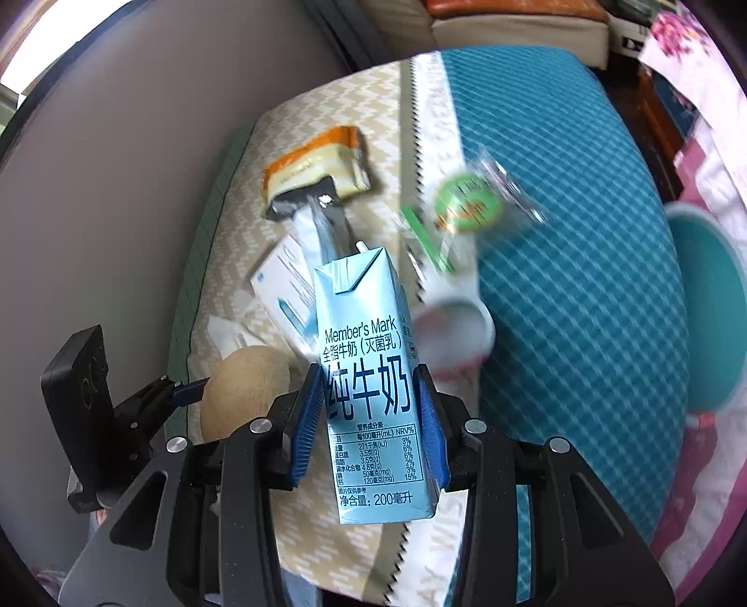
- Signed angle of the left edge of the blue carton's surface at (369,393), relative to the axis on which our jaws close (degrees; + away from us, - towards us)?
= 16
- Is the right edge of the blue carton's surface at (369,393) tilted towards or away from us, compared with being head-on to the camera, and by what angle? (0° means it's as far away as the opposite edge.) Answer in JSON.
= {"direction": "towards", "degrees": 16}
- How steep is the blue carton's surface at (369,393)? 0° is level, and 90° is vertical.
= 11°
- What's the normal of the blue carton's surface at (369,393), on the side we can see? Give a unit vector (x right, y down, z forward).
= (-0.26, -0.38, -0.89)
